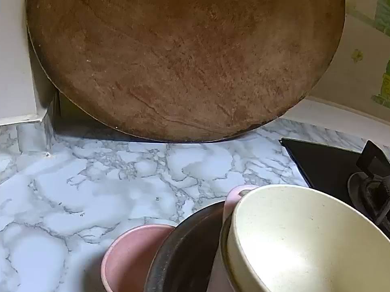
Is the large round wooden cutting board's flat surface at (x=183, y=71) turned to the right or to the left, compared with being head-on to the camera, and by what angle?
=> right by 14°
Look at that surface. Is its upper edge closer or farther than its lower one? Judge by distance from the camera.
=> closer
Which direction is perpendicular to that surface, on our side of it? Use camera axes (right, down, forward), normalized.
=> [0.24, 0.57, -0.79]
